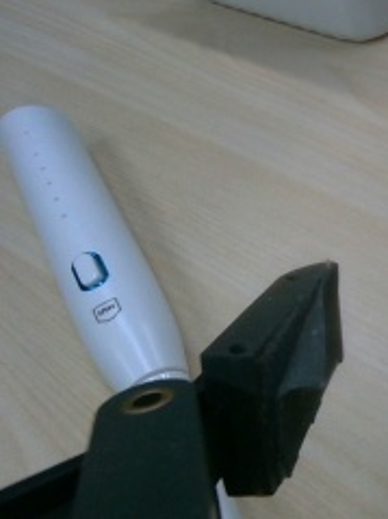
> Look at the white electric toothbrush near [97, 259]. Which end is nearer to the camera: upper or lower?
Lower.
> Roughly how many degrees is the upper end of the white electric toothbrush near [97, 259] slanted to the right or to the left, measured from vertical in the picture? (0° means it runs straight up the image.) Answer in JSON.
{"direction": "left", "degrees": 24}
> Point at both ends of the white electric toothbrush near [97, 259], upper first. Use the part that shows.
[28, 106] and [156, 392]
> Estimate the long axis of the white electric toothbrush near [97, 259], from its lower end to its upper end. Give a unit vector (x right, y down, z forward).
(-0.34, -0.70, 0.63)
